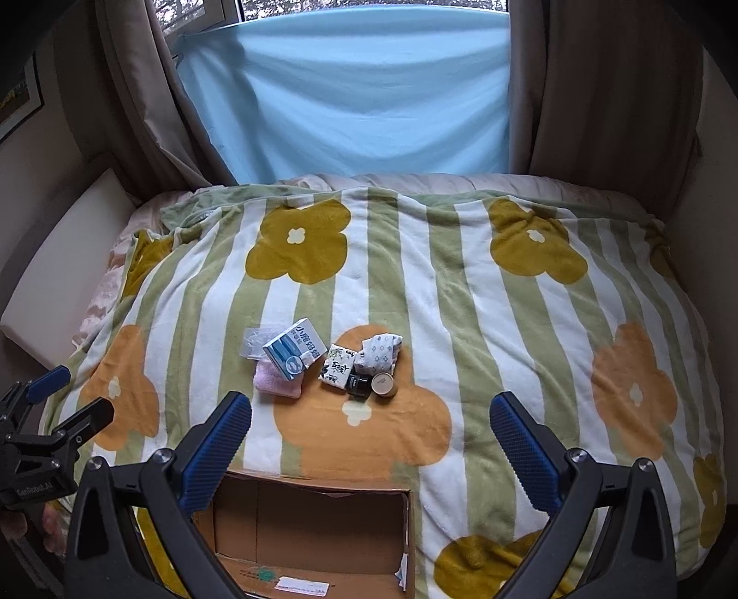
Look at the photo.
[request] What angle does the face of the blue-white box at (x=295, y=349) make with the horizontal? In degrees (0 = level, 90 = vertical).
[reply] 48 degrees
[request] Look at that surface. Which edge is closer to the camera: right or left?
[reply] the left edge
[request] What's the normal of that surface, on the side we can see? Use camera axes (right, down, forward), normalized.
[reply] (0.60, -0.20, -0.78)
